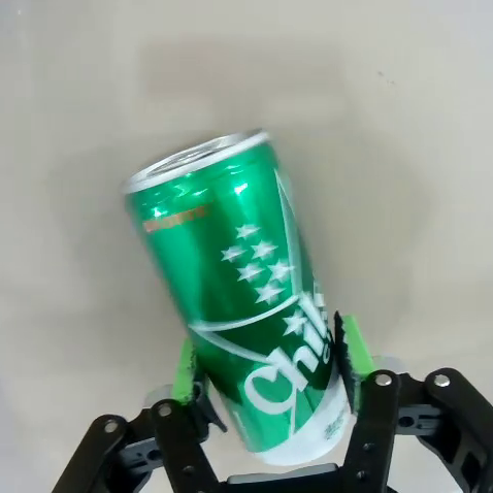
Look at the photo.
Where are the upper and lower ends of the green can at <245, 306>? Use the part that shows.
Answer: <184, 150> and <309, 460>
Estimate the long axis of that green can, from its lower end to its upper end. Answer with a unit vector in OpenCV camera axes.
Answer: x=-0.33, y=-0.89, z=-0.32
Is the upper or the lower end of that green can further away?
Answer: lower
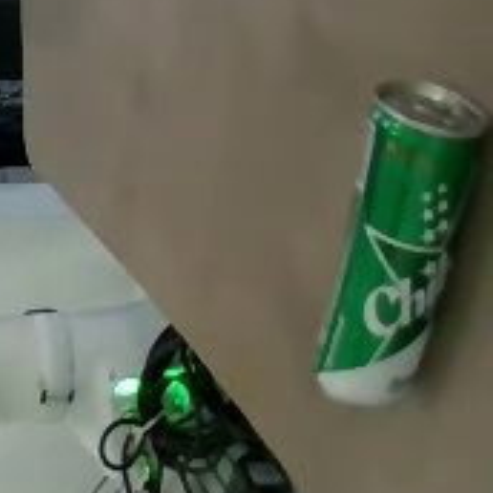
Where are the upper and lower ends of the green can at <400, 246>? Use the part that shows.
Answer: <435, 83> and <353, 406>
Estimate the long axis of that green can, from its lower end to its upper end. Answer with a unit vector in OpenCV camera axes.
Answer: x=0.20, y=-0.90, z=-0.39
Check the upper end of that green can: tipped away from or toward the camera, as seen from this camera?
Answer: toward
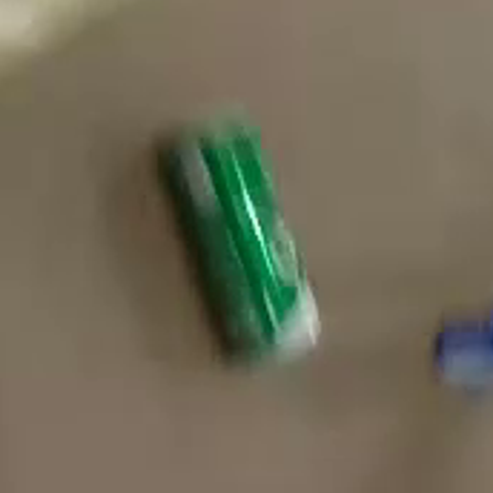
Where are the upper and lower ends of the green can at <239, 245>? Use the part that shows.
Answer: <198, 127> and <282, 362>
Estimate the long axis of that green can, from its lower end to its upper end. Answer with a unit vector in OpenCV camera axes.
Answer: x=-0.35, y=-0.94, z=0.03
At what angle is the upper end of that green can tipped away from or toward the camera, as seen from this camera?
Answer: 2 deg away
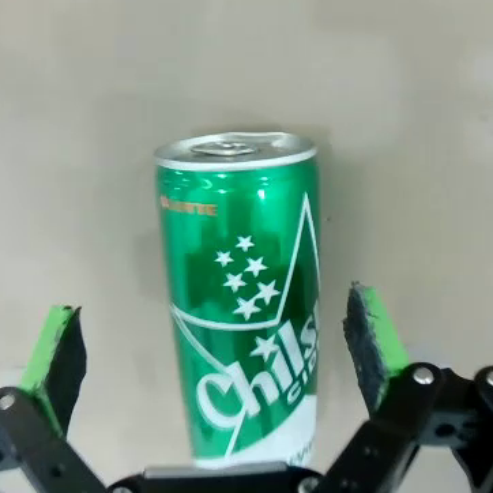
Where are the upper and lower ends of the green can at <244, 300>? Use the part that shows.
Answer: <238, 132> and <249, 468>
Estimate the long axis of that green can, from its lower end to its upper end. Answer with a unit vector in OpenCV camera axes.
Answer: x=-0.03, y=-0.94, z=-0.33
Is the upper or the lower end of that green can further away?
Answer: lower
